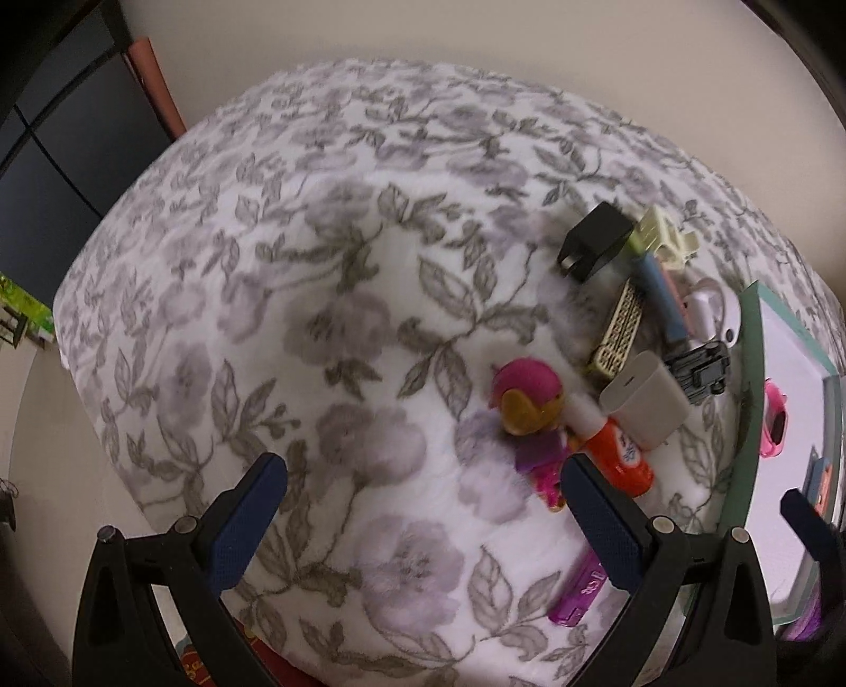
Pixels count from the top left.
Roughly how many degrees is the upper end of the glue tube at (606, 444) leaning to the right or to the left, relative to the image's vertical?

Left by 38 degrees

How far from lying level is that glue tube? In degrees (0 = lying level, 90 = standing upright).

4 degrees

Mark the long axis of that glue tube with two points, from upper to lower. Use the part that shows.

(567, 395) and (643, 494)

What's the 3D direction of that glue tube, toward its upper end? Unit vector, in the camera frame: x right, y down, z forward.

x=-0.63, y=-0.73, z=0.27

